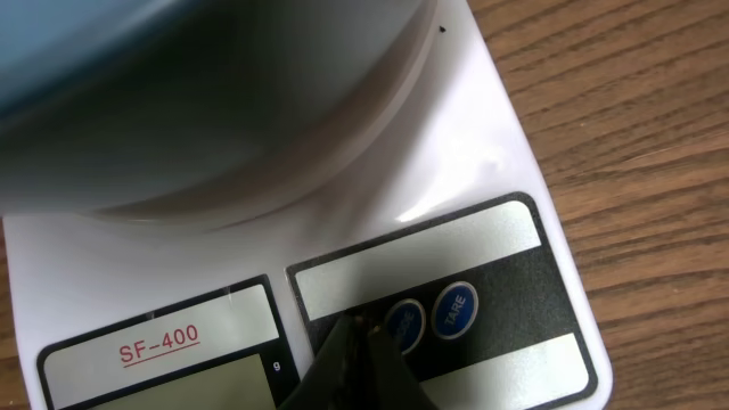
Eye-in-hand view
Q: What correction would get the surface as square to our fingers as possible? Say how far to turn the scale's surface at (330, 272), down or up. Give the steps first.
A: Normal (right, down, forward): (-0.05, -0.10, -0.99)
Fingers: (0.01, -0.44, 0.90)
Result: turn it 32 degrees down
